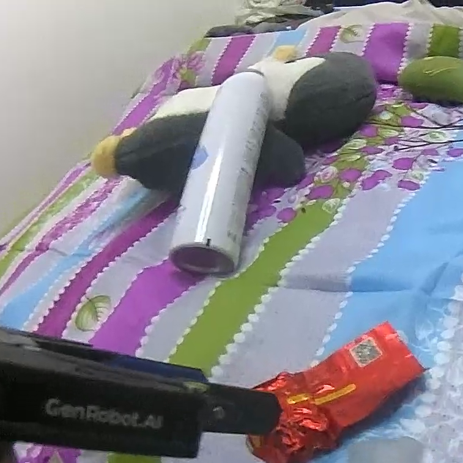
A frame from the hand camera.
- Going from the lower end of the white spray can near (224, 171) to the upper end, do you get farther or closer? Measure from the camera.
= Farther
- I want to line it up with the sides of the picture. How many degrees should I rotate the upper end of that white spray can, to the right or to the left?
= Turn it left by 14°
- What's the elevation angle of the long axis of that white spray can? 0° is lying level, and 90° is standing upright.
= 24°
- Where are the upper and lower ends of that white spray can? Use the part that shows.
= (253, 71) and (203, 274)
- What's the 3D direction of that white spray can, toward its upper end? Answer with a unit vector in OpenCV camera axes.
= x=0.13, y=-0.86, z=0.50
